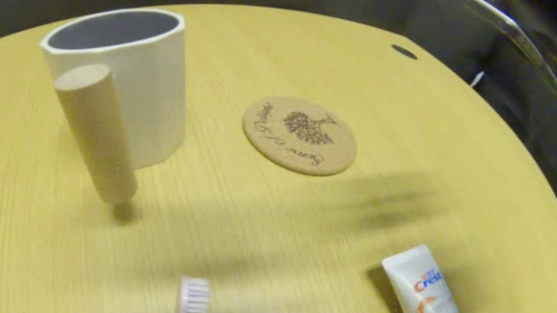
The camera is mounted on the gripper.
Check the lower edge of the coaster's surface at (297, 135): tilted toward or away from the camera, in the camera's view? toward
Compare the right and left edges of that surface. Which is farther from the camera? right
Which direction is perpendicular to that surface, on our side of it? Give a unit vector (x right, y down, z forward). (0.26, -0.65, -0.72)
